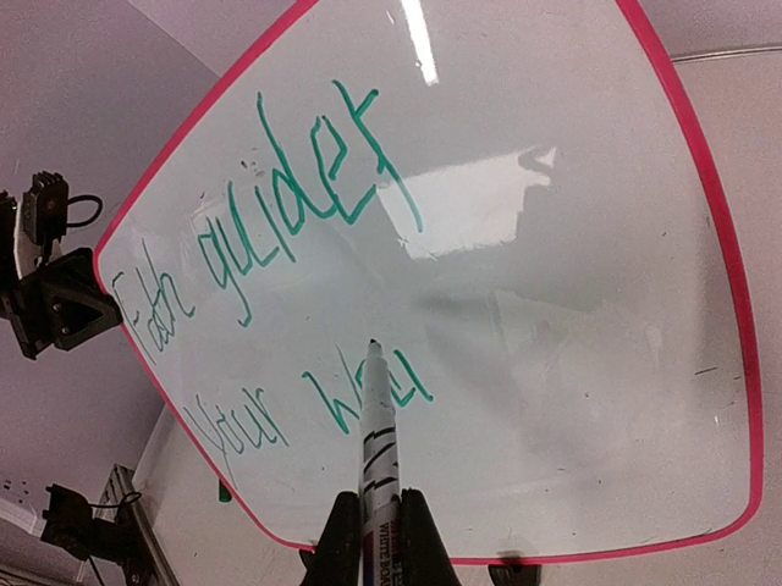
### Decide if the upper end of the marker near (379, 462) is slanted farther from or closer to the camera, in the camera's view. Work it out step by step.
Ends: upper (375, 339); lower (384, 585)
Axis, lower to upper (right, down, forward): (-0.05, -0.46, 0.89)
Result: farther

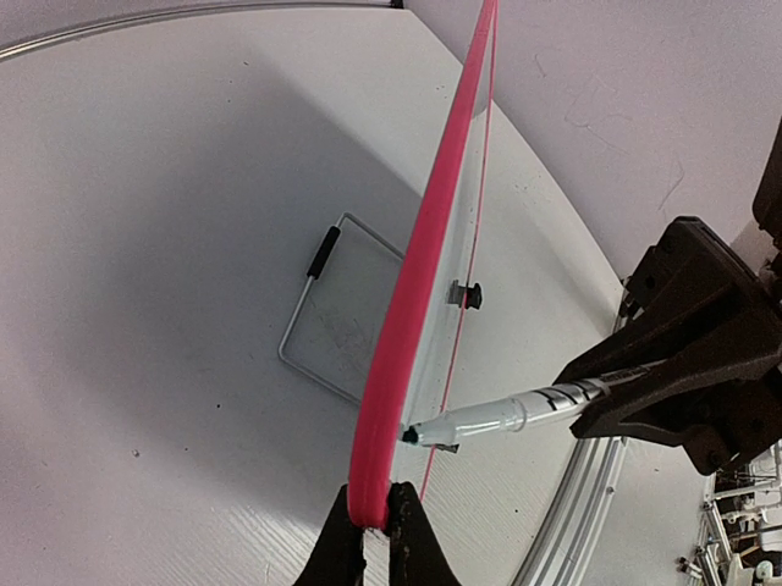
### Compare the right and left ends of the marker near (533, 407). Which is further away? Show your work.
Ends: right (661, 364); left (402, 439)
Axis, left to right (right, down, forward): (0.94, -0.08, 0.34)
Result: right

